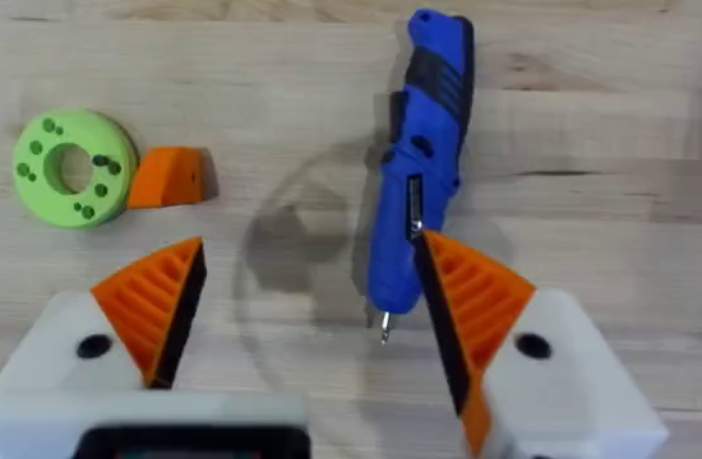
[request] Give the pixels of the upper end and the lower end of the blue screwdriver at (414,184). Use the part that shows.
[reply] (452,12) and (378,341)
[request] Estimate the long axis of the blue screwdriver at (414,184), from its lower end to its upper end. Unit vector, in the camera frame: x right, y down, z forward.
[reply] (0.21, -0.98, -0.03)
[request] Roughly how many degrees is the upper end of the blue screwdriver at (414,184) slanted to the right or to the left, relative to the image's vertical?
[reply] to the right by 13°
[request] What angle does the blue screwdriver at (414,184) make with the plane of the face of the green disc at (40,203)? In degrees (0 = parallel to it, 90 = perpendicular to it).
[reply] 3°
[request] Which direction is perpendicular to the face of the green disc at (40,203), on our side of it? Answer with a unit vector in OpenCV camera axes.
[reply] (0.04, 0.10, -0.99)
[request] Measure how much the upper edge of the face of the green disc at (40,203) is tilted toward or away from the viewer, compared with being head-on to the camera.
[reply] toward the viewer by 3°
